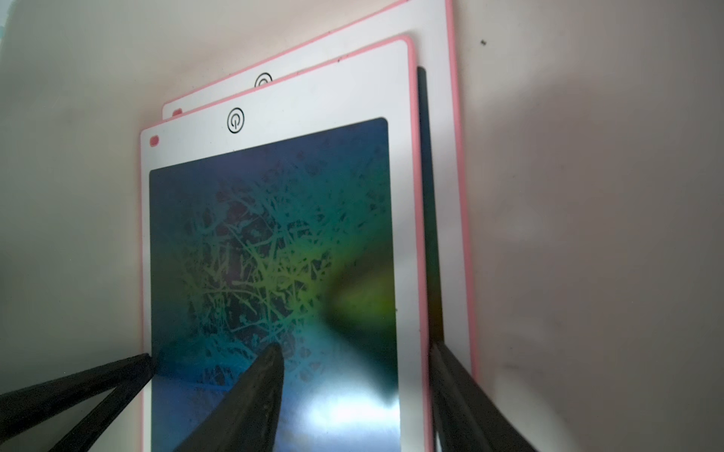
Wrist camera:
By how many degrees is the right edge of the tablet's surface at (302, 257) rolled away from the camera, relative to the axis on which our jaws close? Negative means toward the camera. -22
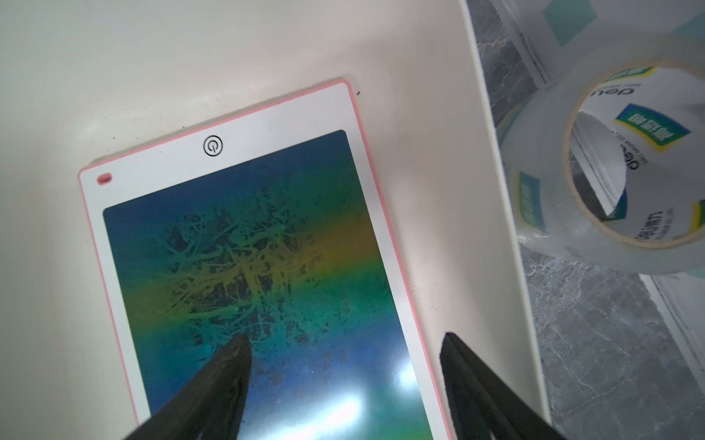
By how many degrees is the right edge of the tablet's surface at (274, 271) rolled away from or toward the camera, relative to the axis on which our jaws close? 0°
